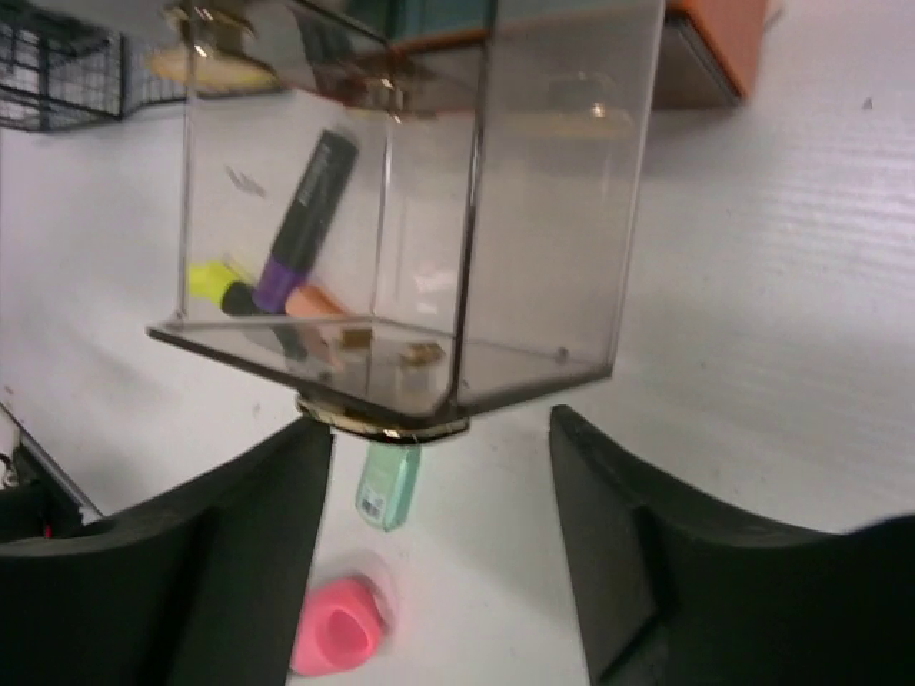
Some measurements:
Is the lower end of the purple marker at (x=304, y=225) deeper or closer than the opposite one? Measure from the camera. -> deeper
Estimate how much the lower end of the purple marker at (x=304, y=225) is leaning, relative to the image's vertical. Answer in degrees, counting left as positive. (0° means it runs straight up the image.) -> 25
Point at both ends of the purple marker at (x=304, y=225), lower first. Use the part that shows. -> (x=264, y=311) and (x=345, y=137)
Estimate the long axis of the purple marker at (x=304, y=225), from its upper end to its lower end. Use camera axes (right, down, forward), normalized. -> x=-0.50, y=0.79, z=0.36
